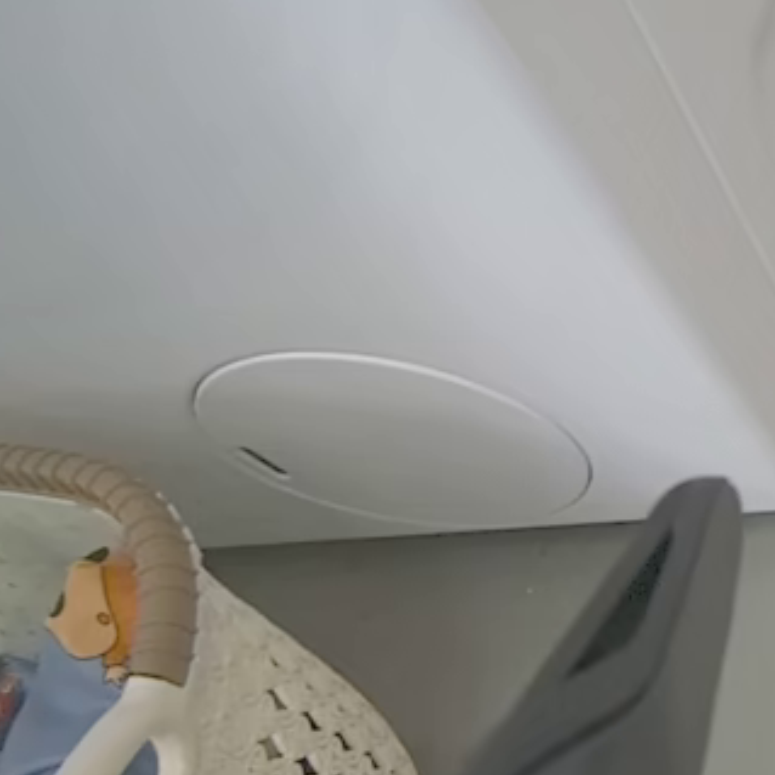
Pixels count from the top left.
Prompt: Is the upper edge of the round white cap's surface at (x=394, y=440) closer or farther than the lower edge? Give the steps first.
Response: Normal (right, down, forward): (-0.25, 0.86, -0.46)
Result: Closer

